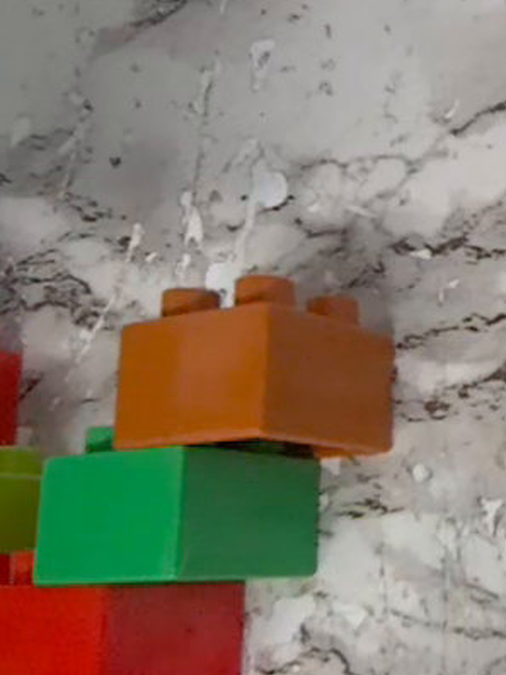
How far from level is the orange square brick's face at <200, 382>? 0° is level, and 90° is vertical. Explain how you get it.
Normal (right, down, forward): [-0.66, -0.17, -0.73]
Up: [-0.68, -0.16, -0.71]
Result: 2 degrees

